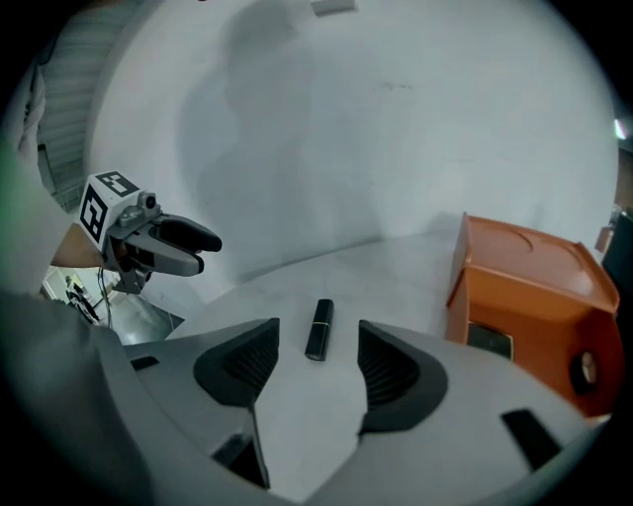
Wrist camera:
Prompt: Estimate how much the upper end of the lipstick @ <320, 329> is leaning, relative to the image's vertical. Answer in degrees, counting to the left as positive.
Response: -12

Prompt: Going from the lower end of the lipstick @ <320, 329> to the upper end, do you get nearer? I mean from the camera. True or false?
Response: False.

